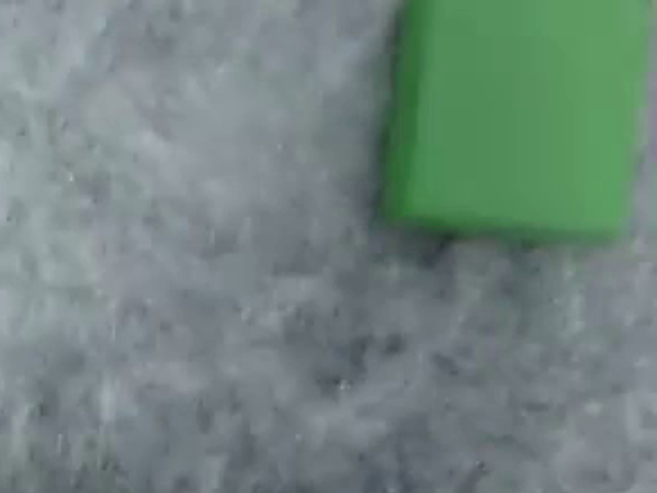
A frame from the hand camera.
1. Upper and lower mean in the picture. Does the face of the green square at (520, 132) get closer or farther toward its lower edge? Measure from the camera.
closer
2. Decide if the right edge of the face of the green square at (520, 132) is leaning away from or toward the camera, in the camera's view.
away
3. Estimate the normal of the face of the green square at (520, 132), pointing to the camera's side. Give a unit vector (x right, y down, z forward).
x=0.40, y=-0.15, z=-0.90
